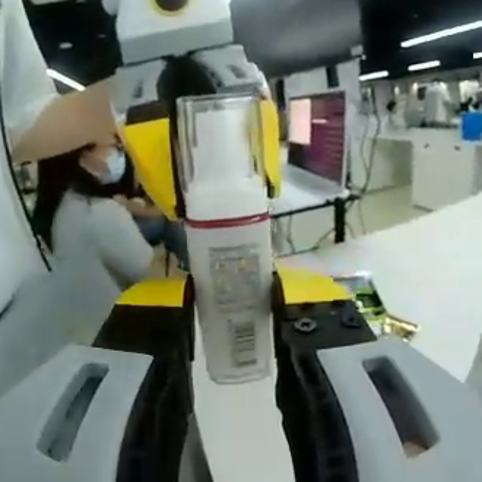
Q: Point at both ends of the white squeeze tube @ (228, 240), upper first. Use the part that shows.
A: (215, 96) and (243, 382)
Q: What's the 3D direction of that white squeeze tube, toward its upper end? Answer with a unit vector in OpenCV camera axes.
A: (-0.09, -0.96, -0.27)
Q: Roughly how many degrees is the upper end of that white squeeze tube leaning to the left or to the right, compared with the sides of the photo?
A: to the left by 6 deg
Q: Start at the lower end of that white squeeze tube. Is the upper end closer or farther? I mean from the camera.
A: closer
